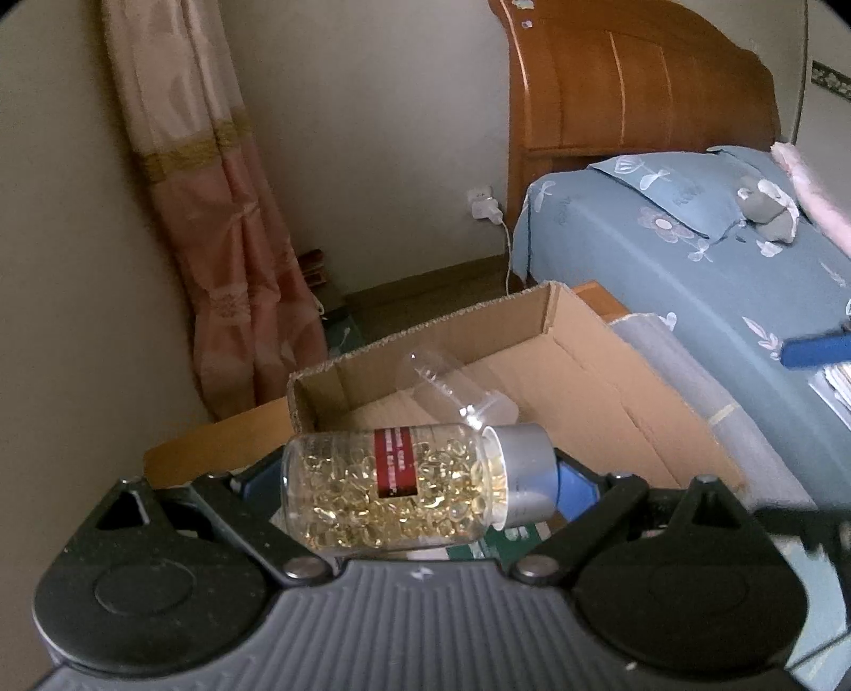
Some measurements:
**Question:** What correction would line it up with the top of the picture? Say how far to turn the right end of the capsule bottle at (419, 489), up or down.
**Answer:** Turn it down by 7 degrees

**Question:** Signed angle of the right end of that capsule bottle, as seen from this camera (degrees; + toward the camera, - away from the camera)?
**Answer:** -6

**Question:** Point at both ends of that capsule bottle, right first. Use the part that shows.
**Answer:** (556, 466) and (280, 501)

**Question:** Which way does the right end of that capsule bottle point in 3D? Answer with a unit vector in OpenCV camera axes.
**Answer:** [0.99, -0.09, 0.14]

